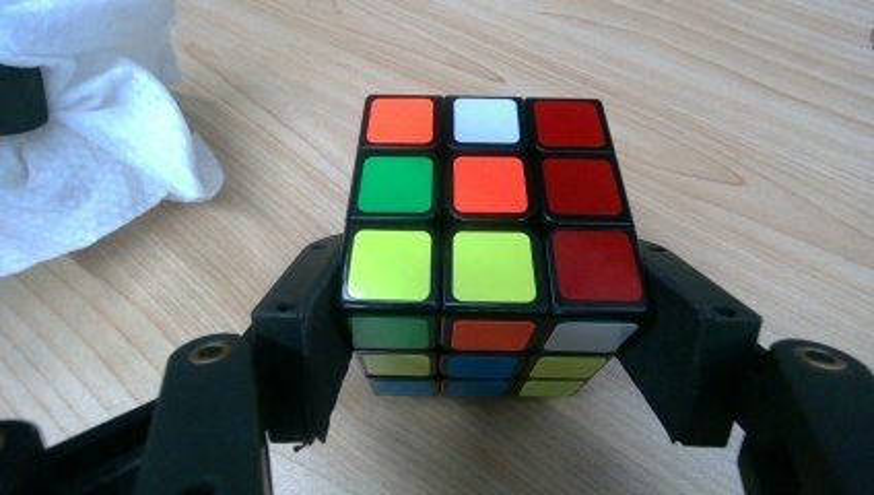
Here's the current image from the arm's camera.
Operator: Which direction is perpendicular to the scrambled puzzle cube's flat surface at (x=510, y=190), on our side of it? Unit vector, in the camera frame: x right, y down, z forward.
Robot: (-0.01, -0.50, -0.87)
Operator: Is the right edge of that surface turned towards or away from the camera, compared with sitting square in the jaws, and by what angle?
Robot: 1 degree towards the camera.
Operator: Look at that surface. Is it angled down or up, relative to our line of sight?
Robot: Up.
